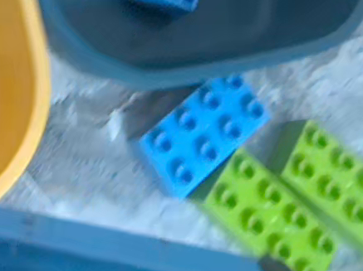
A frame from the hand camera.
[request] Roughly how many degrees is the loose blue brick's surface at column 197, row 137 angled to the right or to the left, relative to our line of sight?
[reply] 26 deg to the right
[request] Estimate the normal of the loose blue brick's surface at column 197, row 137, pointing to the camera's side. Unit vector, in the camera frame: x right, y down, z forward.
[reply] x=0.41, y=-0.05, z=-0.91
